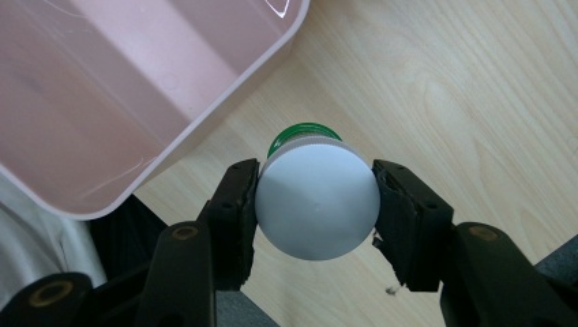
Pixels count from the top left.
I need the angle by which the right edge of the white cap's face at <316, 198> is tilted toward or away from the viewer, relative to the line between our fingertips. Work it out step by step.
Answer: Normal (right, down, forward): [0.01, 0.24, -0.97]
Line between the fingertips: [1.00, 0.01, 0.01]
Result: 0°
